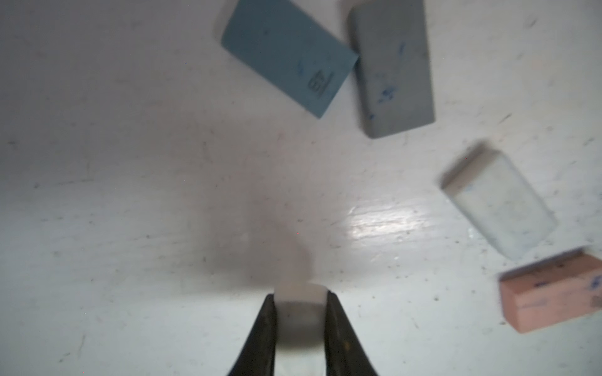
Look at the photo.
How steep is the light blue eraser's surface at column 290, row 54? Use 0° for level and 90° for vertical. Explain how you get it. Normal (right, down, forward): x=0.01, y=0.27, z=-0.96
Up: x=0.00, y=0.28, z=-0.96
Result: 1°
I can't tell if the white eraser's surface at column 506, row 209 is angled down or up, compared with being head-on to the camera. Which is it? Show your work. Normal (right, down, forward): x=0.00, y=0.28, z=-0.96
Result: down
